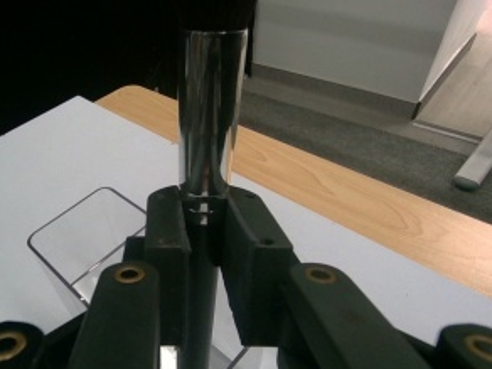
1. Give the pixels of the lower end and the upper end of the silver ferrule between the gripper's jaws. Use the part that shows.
204,199 and 217,30
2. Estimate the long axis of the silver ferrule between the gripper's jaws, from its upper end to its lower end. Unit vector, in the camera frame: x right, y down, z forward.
x=-0.12, y=0.86, z=0.50
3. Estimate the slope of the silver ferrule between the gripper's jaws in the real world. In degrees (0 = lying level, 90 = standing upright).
78°
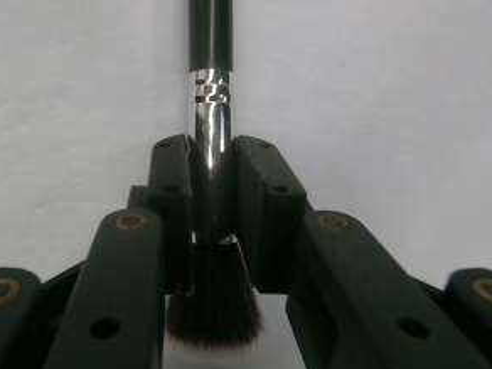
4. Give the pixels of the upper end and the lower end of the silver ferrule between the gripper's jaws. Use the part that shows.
206,69 and 218,241
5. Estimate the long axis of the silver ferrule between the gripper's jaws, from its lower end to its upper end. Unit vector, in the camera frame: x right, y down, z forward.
x=-0.07, y=-1.00, z=-0.01
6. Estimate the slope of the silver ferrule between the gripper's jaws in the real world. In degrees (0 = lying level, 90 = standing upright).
0°
